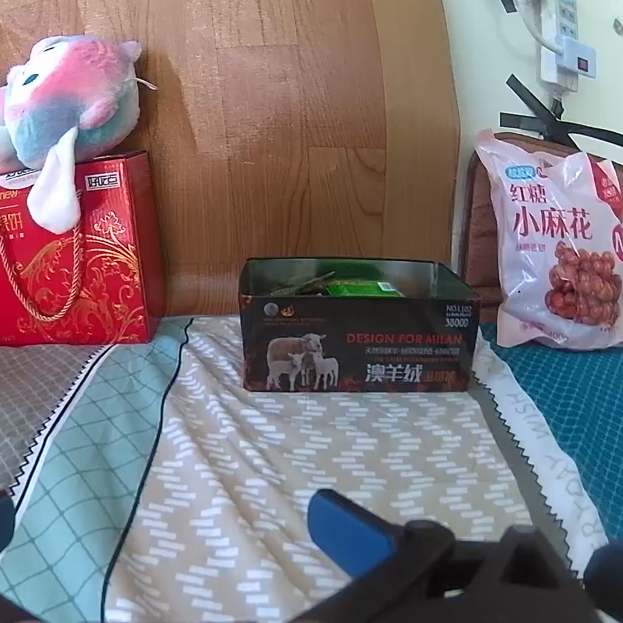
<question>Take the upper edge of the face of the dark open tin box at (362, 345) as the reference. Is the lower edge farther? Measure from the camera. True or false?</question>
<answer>True.</answer>
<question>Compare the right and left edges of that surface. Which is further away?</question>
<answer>Right.</answer>
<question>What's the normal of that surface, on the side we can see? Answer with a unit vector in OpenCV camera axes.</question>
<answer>[0.08, 0.34, -0.94]</answer>
